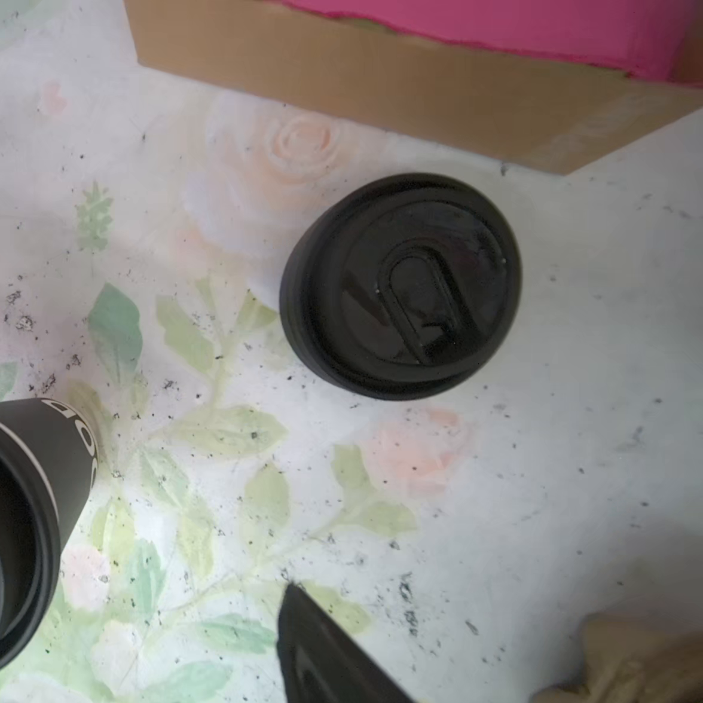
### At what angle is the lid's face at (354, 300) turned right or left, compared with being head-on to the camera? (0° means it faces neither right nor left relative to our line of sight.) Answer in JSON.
{"direction": "right", "degrees": 21}

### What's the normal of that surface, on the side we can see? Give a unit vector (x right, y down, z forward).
[0.35, 0.04, -0.94]

